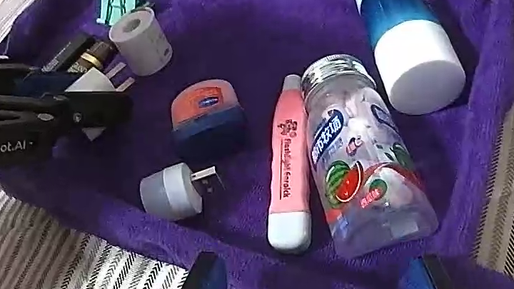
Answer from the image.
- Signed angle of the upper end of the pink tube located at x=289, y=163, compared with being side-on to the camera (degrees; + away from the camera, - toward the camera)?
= 33
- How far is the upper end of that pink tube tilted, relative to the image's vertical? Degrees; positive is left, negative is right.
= 0
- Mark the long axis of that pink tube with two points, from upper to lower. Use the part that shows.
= x=290, y=75 and x=289, y=252
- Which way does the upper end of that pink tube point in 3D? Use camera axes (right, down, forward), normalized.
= (0.05, -0.83, 0.56)
